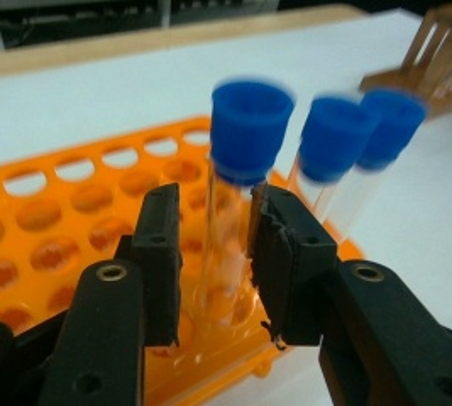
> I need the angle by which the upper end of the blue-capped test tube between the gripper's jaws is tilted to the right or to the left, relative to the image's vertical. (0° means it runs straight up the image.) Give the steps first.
Ends: upper (255, 81); lower (215, 320)
Result: 9 degrees to the right.
